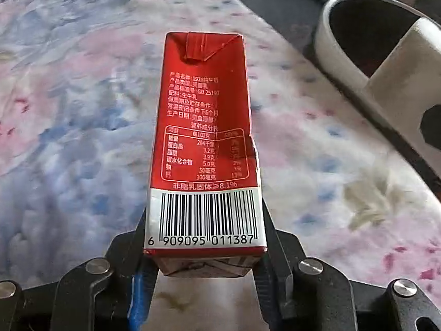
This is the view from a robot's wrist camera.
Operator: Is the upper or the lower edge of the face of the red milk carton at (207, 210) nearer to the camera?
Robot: the lower edge
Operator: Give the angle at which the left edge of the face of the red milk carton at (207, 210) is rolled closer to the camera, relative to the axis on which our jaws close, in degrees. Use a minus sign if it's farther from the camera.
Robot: 1
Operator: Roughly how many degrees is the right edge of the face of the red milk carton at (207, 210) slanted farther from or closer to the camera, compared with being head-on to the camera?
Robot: 3° farther from the camera
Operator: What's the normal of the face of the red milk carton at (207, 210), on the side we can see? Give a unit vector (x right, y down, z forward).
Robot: [0.08, -0.48, -0.87]
